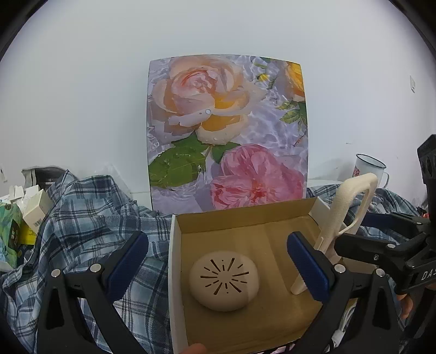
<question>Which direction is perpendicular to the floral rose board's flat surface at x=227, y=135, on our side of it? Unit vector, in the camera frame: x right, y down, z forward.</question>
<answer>[0.05, 0.15, -0.99]</answer>
